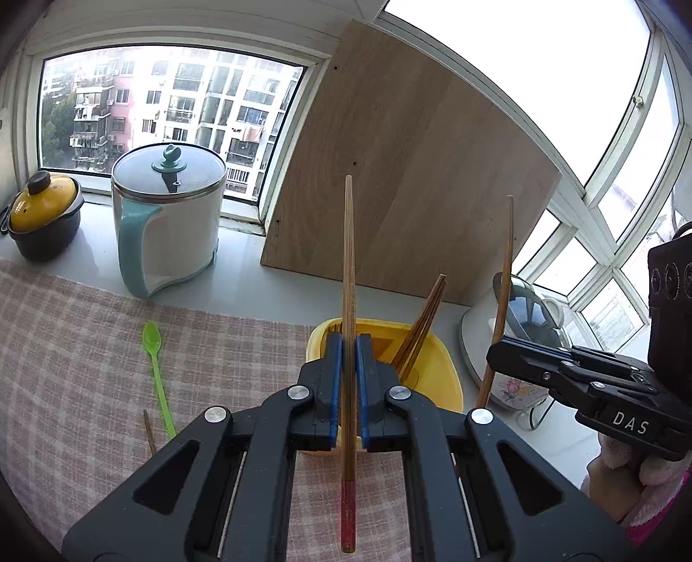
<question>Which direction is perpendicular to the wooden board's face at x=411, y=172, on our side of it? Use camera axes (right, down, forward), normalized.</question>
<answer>[0.20, 0.61, -0.77]</answer>
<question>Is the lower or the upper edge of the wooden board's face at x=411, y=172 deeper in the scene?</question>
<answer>The lower edge.</answer>
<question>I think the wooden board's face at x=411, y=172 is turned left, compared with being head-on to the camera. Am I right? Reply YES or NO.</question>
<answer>NO</answer>
